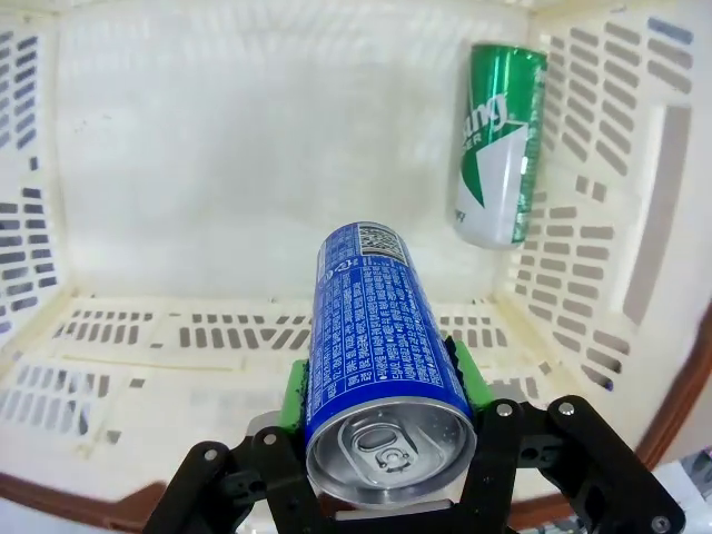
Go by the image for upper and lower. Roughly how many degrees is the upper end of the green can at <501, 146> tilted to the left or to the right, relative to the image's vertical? 5 deg right.
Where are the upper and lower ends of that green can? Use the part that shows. <507, 44> and <489, 248>
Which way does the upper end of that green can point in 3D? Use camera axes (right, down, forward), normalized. x=0.04, y=-0.94, z=-0.34
